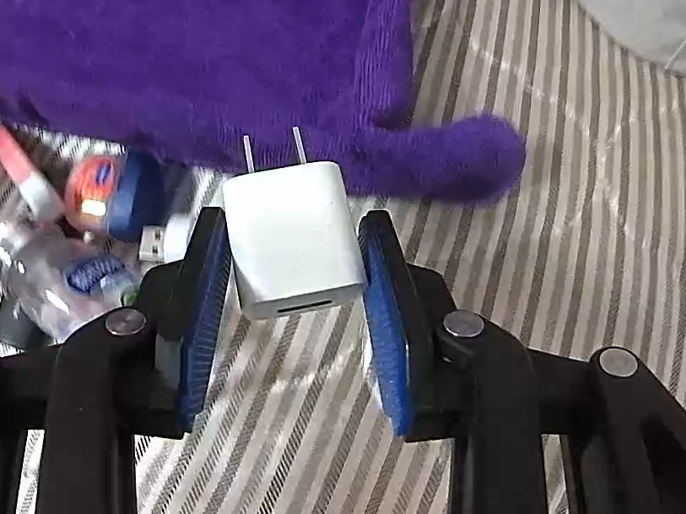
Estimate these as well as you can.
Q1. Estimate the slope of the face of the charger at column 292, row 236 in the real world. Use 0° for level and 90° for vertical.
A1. 8°

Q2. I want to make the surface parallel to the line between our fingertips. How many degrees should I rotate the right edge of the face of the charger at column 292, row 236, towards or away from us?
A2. Turn it away from us by 6°

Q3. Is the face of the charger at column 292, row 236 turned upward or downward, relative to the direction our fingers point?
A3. Up

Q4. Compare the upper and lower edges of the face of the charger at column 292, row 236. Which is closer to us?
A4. Lower

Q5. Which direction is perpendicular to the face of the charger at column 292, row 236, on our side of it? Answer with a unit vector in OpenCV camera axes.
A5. x=-0.02, y=-0.16, z=-0.99

